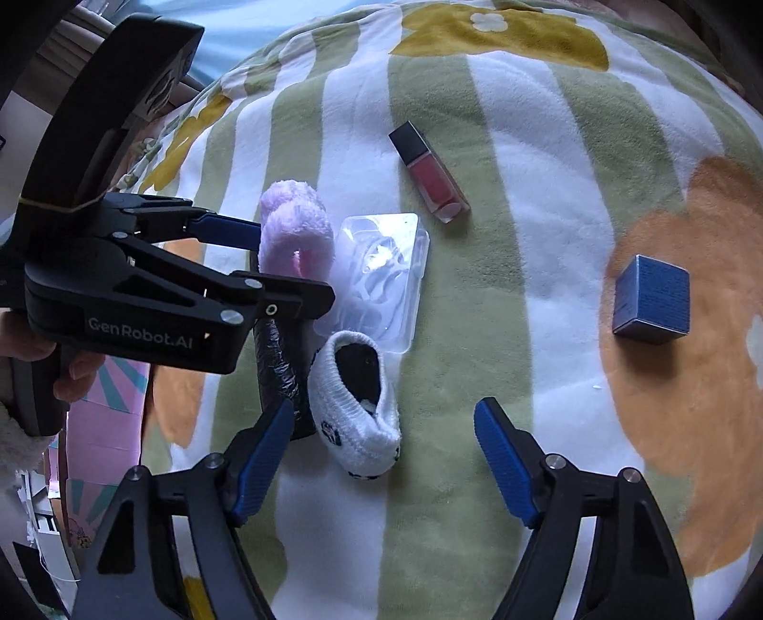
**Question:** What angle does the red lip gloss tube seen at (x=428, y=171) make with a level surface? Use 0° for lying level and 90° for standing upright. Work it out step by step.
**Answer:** Ends: upper (x=399, y=126); lower (x=454, y=218)
Axis, lower to upper (right, down, forward): (-0.33, -0.91, 0.26)
Up: (-0.32, -0.37, -0.87)
Result: 12°

